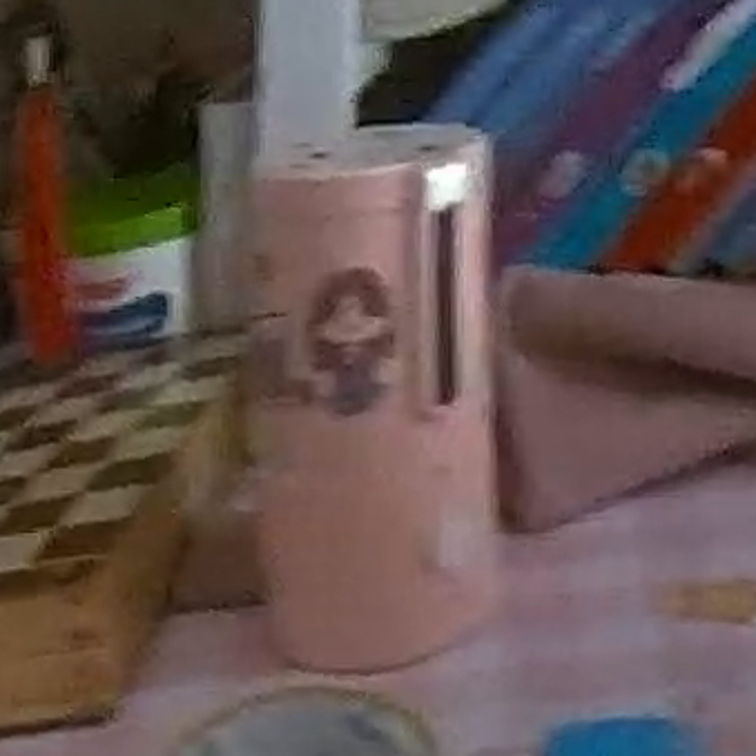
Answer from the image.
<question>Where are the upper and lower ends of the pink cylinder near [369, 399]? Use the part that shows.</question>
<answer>[367, 128] and [391, 669]</answer>
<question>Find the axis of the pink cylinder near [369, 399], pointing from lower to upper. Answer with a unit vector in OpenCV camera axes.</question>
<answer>x=-0.09, y=-0.95, z=-0.29</answer>
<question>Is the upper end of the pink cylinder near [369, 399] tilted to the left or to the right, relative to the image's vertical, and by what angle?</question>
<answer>to the left by 2°</answer>
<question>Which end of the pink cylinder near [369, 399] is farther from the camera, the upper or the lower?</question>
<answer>the lower end</answer>
